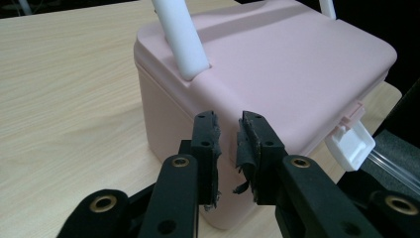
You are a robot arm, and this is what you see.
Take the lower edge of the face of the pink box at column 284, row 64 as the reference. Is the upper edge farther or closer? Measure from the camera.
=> Farther
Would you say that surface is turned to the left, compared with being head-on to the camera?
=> No
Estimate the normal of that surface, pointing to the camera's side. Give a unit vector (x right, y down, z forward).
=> [0.18, -0.62, -0.77]
